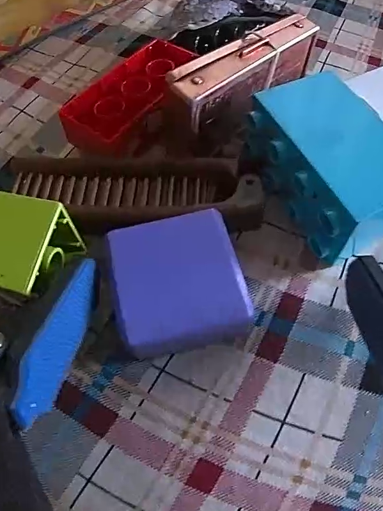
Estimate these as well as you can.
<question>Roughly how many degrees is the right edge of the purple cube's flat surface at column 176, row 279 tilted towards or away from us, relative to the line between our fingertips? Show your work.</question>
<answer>Normal (right, down, forward): (-0.02, -0.42, -0.91)
Line between the fingertips: (1.00, 0.01, -0.07)
Result: 2° away from us</answer>
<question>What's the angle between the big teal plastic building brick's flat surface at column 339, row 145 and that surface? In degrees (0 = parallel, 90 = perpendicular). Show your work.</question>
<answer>Normal (right, down, forward): (-0.03, -0.44, -0.90)
Other normal: (-0.02, -0.42, -0.91)
Result: 2°</answer>
